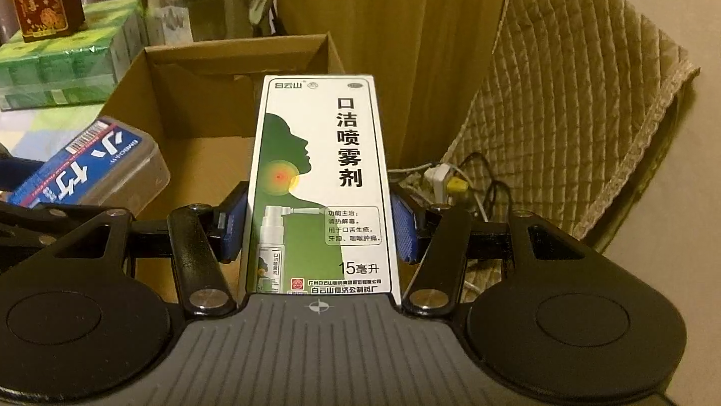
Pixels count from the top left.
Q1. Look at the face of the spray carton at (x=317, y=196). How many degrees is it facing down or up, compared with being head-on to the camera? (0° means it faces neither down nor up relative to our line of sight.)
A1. Up by 29 degrees.

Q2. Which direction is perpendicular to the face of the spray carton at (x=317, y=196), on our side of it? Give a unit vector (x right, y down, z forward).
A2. (0.09, -0.46, -0.88)

